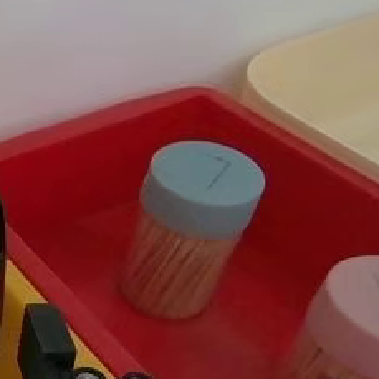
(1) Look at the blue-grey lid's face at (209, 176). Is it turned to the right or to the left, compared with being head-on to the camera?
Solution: to the right
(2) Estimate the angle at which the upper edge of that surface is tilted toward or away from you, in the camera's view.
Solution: away from me by 54°
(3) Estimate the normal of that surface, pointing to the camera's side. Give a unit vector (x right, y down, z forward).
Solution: (0.21, -0.77, -0.60)
